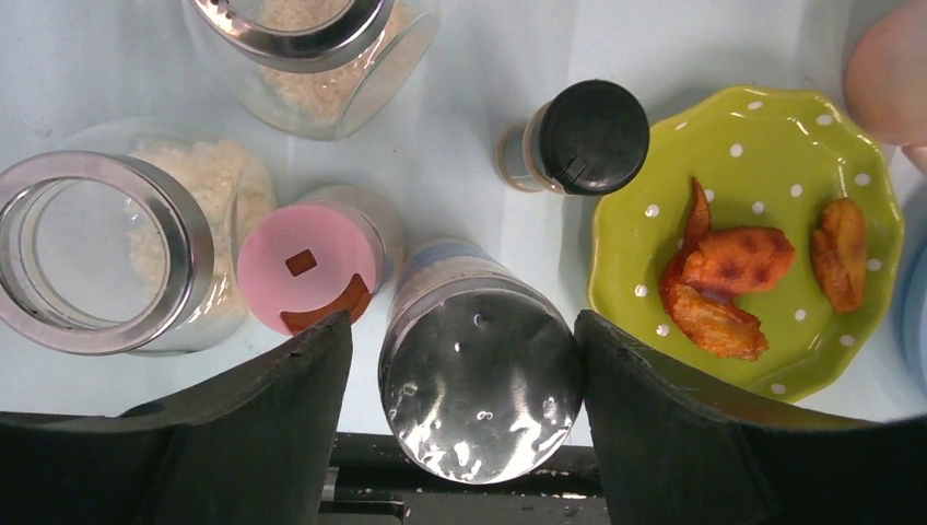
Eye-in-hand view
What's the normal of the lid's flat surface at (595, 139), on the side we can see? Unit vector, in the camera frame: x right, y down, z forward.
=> x=0.11, y=0.16, z=-0.98
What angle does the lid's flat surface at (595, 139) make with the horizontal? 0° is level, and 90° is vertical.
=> 1 degree
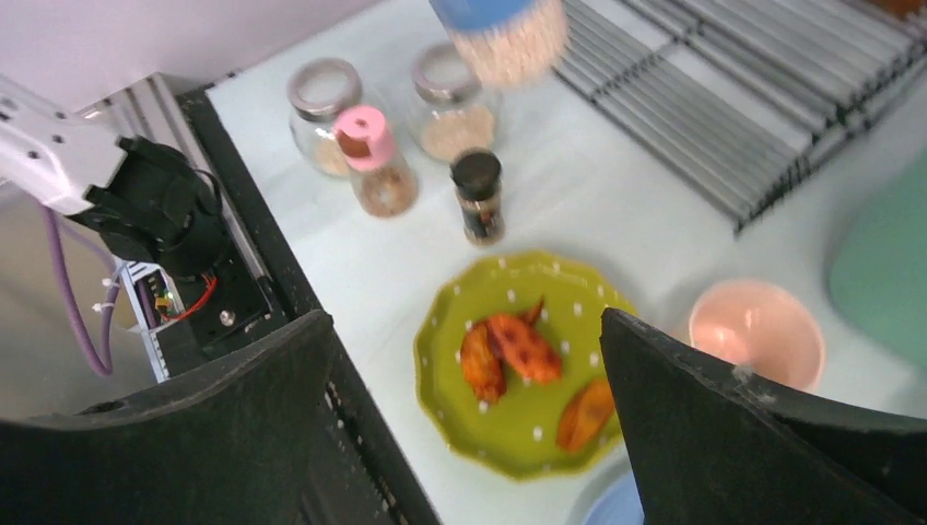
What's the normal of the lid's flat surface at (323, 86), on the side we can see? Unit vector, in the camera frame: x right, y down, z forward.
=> x=-0.11, y=-0.43, z=-0.90
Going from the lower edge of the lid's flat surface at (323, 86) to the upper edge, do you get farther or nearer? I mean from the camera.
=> farther
